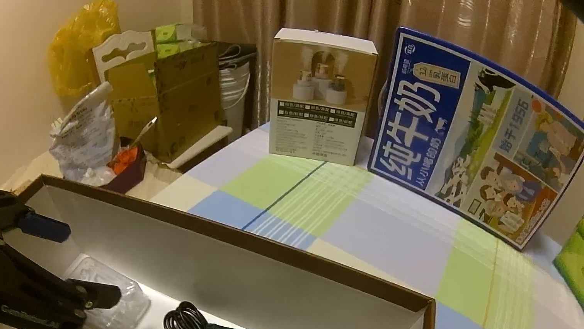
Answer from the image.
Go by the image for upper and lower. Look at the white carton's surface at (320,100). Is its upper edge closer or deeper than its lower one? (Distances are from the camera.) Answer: Closer
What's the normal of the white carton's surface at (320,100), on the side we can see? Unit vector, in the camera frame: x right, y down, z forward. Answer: [-0.14, 0.53, -0.83]
